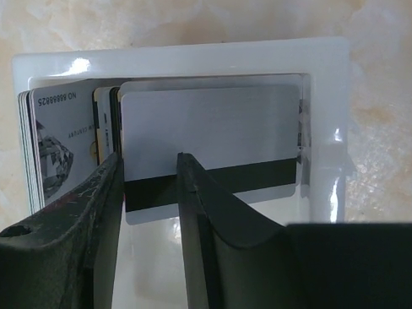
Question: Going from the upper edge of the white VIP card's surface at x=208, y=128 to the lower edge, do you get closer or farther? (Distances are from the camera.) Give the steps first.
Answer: Normal (right, down, forward): (0.39, 0.20, -0.90)
Result: farther

